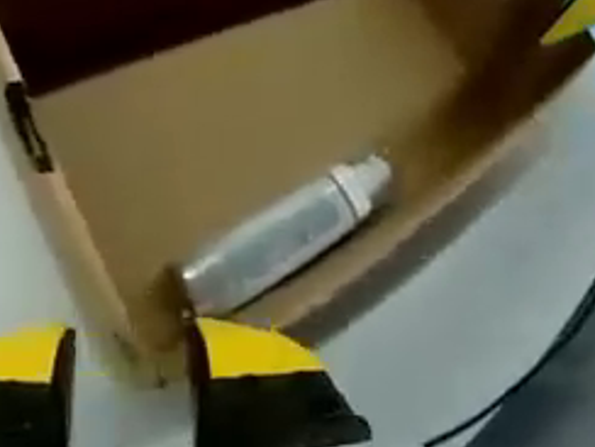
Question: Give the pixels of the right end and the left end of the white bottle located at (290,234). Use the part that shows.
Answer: (387,164) and (189,297)

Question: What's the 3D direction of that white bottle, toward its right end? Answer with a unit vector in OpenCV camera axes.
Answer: x=0.73, y=-0.48, z=0.49

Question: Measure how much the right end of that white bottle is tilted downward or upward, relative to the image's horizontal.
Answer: upward by 34 degrees

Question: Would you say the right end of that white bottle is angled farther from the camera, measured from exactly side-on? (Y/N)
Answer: Y

